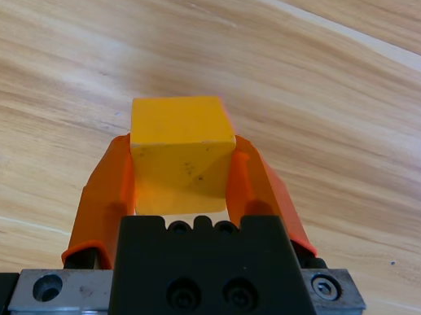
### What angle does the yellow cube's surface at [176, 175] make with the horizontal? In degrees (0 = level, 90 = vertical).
15°

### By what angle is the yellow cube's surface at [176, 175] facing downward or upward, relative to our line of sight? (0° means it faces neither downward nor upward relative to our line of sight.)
44° downward

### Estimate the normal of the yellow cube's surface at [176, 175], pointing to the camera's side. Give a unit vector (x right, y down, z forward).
(0.14, 0.66, -0.74)

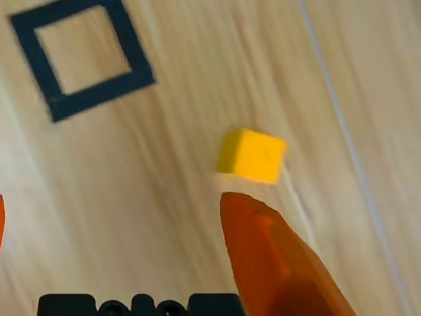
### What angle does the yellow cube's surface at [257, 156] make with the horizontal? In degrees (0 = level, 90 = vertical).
1°

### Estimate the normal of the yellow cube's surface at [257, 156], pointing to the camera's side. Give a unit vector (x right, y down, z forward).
(0.37, 0.00, -0.93)

